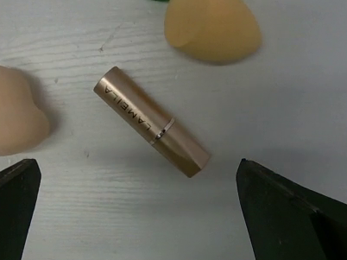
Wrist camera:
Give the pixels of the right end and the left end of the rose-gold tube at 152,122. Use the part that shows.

201,169 and 103,75

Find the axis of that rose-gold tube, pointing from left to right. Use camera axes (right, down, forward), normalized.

(0.72, 0.69, 0.08)

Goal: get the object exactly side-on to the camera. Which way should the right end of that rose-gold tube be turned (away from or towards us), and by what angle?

Turn it 1° towards us

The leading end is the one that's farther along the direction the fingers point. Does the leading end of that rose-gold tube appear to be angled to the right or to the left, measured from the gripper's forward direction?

Left

